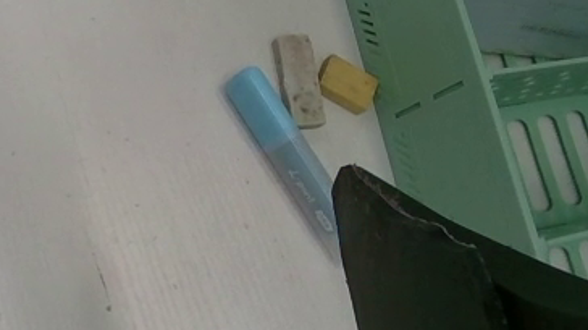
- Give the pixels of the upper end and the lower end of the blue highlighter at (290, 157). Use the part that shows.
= (240, 71) and (343, 247)
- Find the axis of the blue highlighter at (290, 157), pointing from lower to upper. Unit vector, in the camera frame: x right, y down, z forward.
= x=-0.50, y=-0.87, z=-0.06
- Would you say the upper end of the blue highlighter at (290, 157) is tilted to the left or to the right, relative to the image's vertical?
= Left
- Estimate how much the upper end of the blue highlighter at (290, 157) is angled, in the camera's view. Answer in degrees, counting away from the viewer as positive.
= -3
